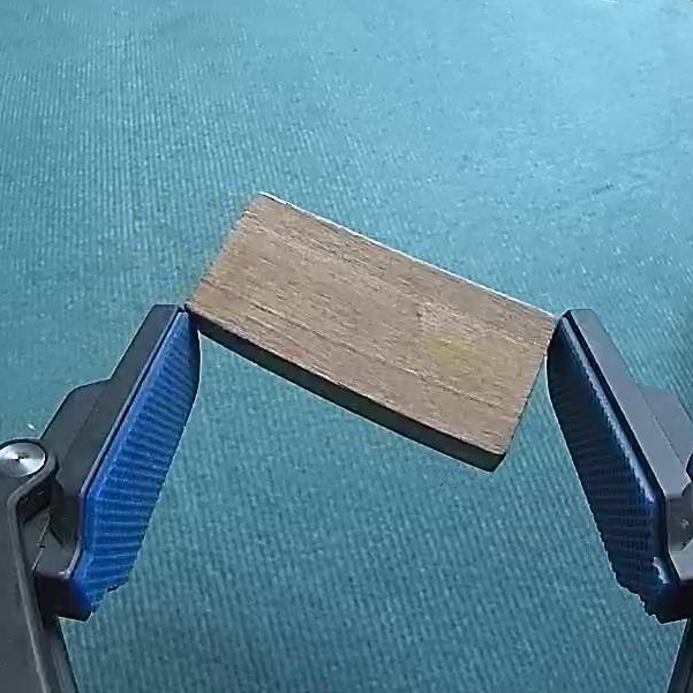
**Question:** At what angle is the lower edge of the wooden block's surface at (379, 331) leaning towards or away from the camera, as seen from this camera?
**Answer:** 23° towards

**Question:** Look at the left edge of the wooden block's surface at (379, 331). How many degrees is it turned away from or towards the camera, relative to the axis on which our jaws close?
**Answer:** 0°

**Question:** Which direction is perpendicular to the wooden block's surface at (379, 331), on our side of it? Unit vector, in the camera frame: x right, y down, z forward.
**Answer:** (-0.02, -0.38, -0.93)

